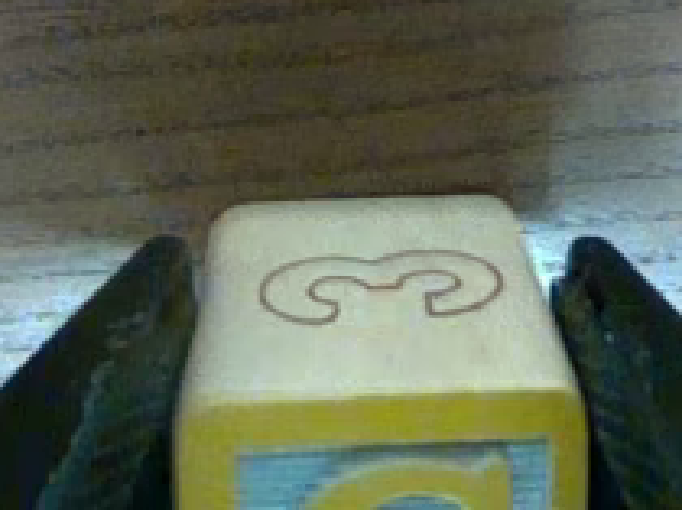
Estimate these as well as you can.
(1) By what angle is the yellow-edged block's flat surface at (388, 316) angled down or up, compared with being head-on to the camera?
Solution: 56° up
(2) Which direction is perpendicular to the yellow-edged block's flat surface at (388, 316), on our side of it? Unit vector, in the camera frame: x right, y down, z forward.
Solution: [-0.03, -0.86, -0.51]
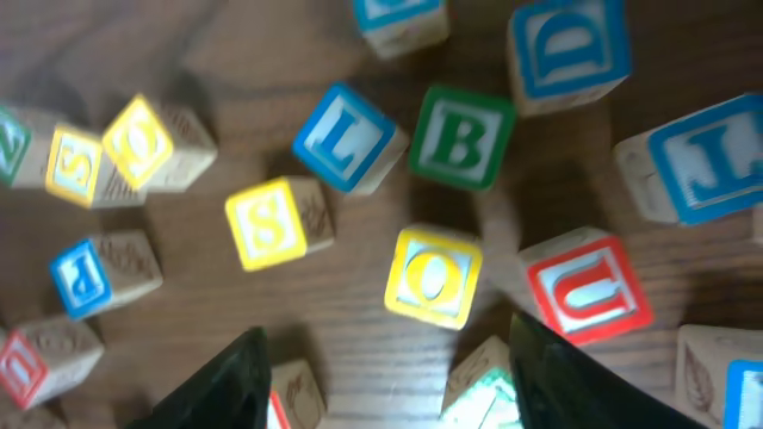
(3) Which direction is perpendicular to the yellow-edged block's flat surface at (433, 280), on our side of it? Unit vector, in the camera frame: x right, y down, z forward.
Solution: [-0.26, 0.11, -0.96]
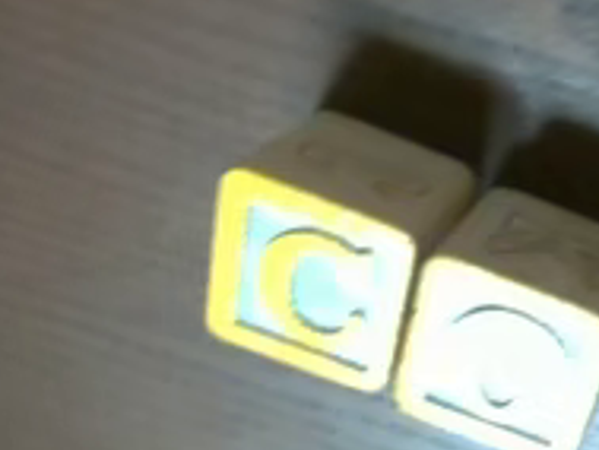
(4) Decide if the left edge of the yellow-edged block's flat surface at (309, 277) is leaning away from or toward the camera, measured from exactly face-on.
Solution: away
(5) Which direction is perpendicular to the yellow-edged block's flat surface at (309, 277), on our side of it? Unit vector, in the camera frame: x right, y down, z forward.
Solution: [-0.43, 0.36, -0.82]
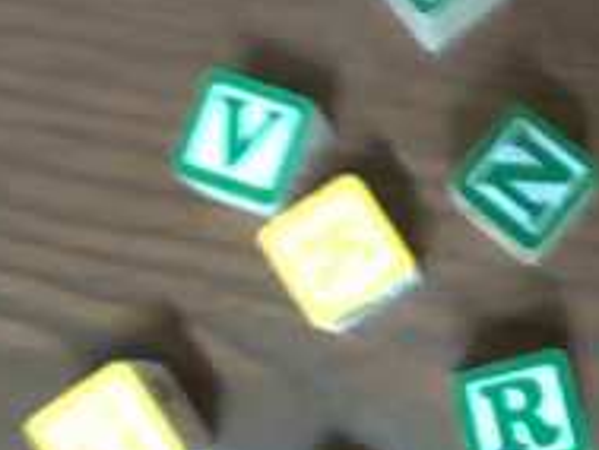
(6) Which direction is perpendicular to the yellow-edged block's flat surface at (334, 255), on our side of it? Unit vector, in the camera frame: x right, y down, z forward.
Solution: [-0.15, -0.11, -0.98]
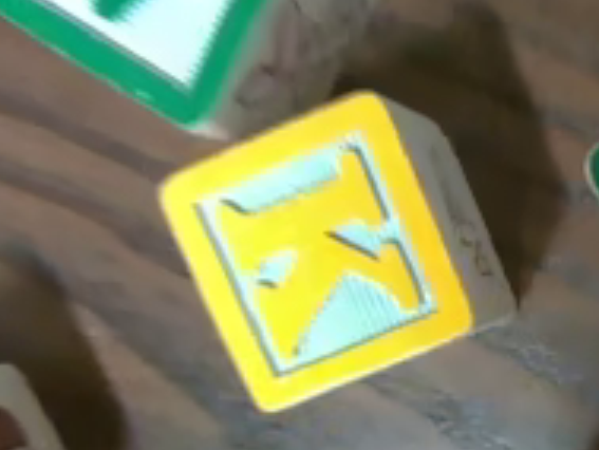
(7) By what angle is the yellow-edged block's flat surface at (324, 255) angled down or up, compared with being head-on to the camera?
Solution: 1° down
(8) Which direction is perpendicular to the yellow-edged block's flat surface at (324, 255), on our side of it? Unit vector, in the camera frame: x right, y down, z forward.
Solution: [-0.35, 0.00, -0.94]
